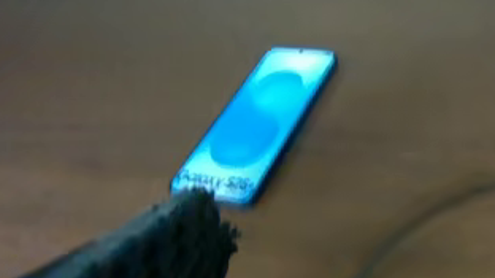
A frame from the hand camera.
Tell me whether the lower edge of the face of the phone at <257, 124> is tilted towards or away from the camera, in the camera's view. towards
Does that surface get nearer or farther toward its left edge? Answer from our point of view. farther
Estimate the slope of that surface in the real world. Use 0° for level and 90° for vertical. 0°
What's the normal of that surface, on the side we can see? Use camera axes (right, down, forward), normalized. [-0.38, -0.63, -0.67]
